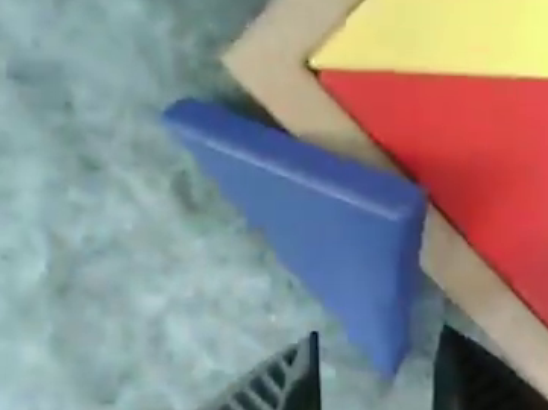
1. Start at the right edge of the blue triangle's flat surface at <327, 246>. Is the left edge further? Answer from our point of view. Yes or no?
yes
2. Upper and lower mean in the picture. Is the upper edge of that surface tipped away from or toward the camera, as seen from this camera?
toward the camera
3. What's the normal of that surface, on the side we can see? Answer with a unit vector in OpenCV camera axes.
[-0.52, 0.58, -0.63]
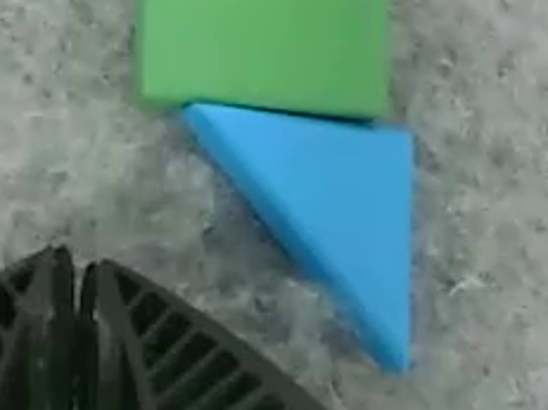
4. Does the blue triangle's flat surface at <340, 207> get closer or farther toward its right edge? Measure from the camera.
farther
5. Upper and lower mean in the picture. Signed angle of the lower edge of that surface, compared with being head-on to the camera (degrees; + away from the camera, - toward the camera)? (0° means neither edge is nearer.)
-3
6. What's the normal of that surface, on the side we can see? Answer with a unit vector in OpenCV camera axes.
[0.38, -0.05, -0.93]
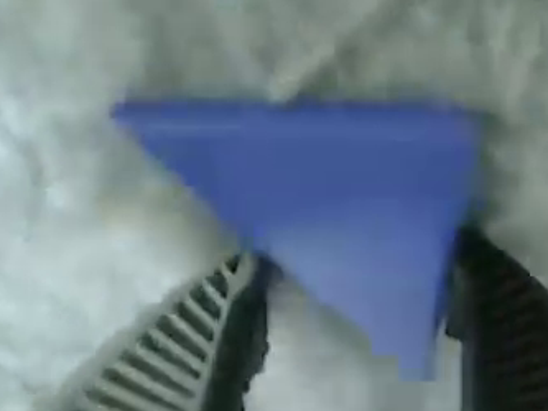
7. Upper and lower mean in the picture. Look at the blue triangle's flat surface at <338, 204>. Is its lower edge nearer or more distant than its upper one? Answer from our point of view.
more distant
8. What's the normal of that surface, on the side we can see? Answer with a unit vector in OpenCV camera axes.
[-0.08, 0.55, -0.83]
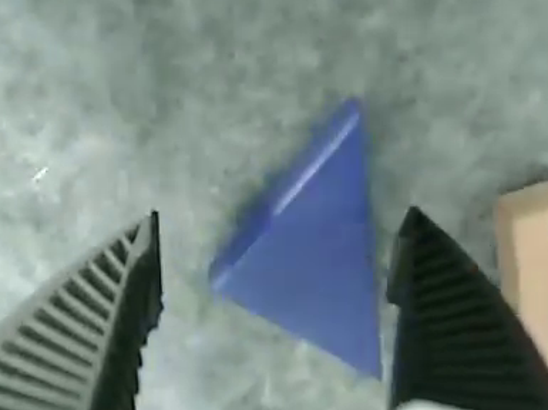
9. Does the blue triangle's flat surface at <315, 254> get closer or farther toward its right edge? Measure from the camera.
farther
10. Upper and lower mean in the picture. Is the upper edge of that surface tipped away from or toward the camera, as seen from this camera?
toward the camera
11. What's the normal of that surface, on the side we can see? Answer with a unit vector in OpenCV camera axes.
[0.15, 0.50, -0.85]
